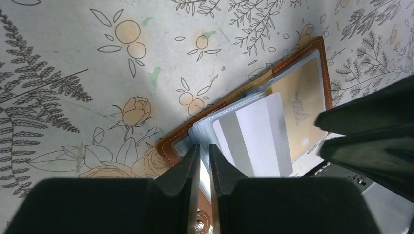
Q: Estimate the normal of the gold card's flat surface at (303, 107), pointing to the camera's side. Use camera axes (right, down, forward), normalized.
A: x=0.49, y=0.29, z=-0.82
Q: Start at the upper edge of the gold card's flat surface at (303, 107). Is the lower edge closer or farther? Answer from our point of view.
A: Farther
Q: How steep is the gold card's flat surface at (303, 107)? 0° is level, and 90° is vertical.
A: 4°
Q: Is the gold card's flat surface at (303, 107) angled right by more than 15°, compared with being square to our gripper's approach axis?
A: Yes
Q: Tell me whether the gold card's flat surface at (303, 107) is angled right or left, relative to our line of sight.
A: Right
